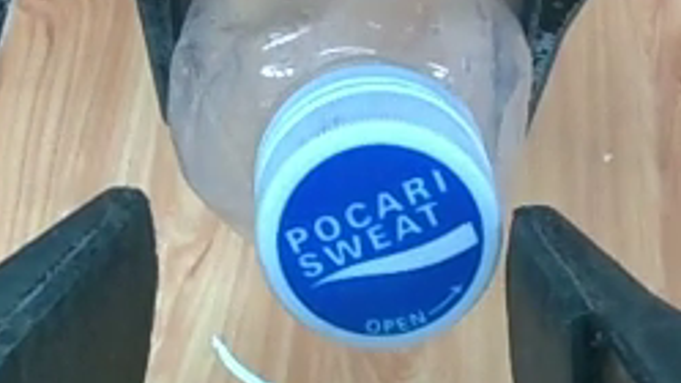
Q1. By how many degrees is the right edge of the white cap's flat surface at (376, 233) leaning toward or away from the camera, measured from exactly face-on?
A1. away by 4 degrees

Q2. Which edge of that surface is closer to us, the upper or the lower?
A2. upper

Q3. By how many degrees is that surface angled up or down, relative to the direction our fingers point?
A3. up by 35 degrees

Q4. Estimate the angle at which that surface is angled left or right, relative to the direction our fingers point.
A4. right by 5 degrees

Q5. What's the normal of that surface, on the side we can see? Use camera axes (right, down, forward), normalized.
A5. x=0.03, y=0.35, z=-0.94

